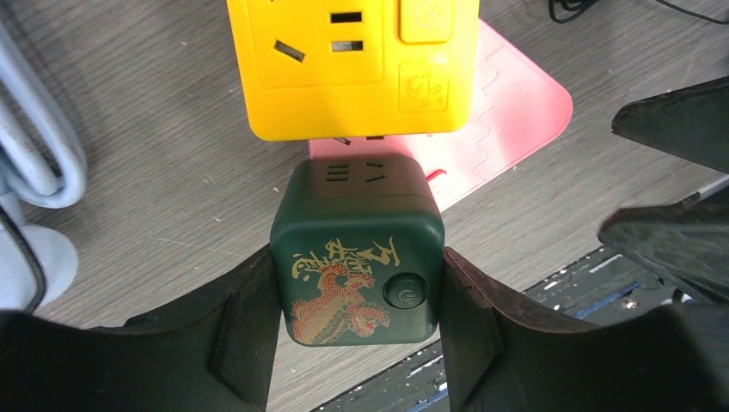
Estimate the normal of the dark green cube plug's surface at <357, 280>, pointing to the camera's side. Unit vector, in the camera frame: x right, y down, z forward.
[0.00, 0.40, -0.92]
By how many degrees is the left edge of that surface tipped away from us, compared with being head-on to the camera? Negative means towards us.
1
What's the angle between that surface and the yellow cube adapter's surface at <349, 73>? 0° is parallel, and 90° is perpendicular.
6 deg
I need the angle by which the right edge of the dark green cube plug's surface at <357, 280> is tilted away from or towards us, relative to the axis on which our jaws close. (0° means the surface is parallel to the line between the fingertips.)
0 deg
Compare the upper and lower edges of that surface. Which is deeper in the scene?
lower
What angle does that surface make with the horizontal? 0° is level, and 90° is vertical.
15 deg
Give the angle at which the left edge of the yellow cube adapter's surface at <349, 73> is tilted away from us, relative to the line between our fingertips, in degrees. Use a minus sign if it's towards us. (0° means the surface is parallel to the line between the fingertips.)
-2
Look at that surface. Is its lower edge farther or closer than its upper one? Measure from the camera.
farther
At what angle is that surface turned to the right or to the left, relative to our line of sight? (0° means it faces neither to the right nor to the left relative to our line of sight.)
0 deg
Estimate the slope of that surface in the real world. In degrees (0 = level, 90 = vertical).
12 deg
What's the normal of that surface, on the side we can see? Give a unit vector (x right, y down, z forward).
[0.04, 0.48, -0.88]
